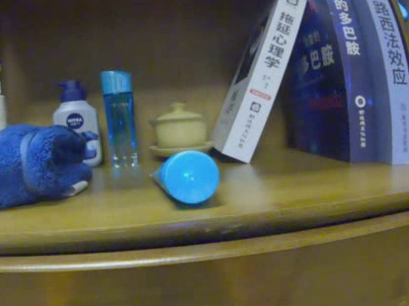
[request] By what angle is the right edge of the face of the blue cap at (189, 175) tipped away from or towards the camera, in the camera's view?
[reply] 4° away.
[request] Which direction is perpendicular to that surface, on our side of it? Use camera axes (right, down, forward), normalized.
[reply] (0.12, -0.07, -0.99)
